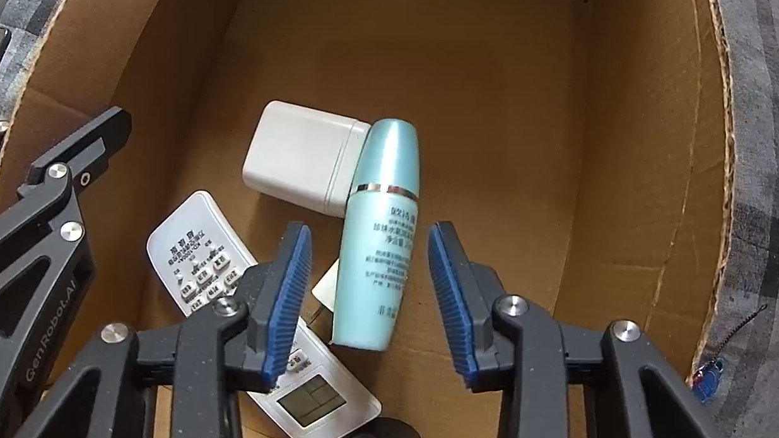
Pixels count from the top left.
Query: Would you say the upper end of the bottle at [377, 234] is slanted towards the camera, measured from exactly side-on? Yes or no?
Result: no
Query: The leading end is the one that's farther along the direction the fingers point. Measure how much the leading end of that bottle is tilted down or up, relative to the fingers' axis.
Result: 51° up
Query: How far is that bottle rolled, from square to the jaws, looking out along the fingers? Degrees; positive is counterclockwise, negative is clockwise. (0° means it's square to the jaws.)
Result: -11
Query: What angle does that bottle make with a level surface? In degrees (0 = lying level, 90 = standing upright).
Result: 8°
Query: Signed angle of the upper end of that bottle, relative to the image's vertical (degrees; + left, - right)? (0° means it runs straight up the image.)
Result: -9
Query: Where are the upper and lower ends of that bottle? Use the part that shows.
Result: [394, 118] and [359, 348]
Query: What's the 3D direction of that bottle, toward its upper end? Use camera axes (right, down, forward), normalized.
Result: [0.14, -0.97, 0.20]
